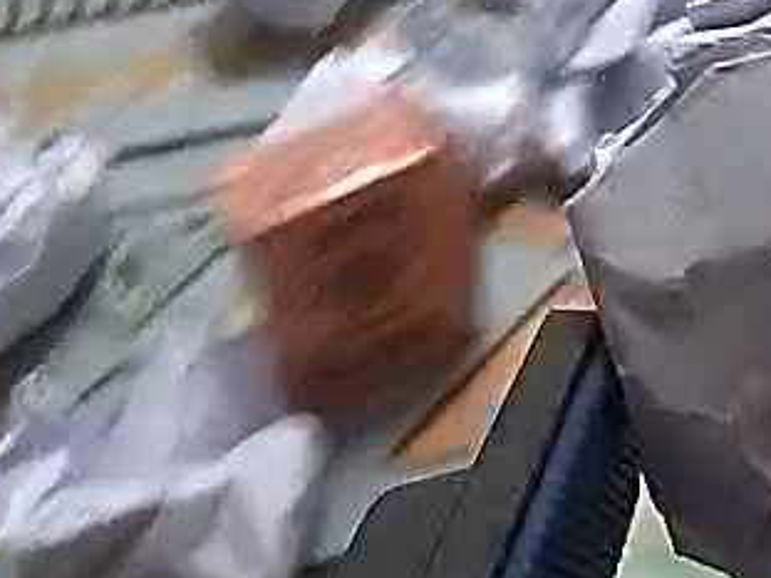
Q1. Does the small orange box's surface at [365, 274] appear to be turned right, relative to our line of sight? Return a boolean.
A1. true

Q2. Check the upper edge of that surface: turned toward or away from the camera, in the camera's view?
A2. toward

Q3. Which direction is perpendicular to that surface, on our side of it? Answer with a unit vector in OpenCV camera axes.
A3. x=0.43, y=0.63, z=-0.65

